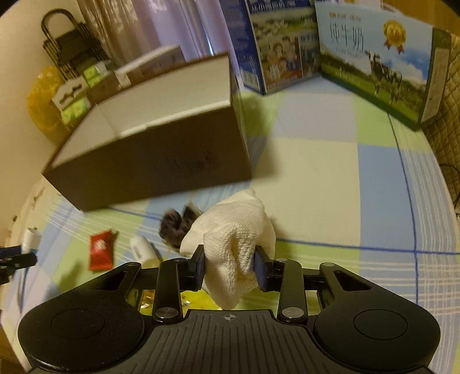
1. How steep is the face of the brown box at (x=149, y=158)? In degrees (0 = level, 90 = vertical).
89°
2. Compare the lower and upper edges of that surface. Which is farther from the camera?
lower
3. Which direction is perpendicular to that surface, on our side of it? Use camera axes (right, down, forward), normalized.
[0.01, 0.76, -0.65]
